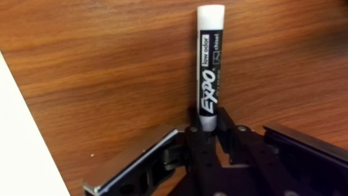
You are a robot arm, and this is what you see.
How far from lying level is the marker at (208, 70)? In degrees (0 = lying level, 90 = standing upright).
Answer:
3 deg
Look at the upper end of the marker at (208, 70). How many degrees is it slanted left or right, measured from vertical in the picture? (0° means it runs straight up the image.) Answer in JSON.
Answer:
{"direction": "right", "degrees": 2}
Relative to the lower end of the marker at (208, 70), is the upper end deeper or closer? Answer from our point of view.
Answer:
closer
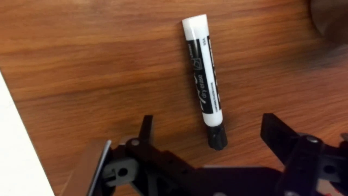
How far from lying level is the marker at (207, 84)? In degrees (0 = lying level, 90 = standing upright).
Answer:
1 deg
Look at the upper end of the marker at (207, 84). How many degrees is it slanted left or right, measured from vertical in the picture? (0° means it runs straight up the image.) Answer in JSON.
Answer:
{"direction": "left", "degrees": 11}
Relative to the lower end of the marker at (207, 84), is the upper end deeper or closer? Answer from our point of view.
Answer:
closer
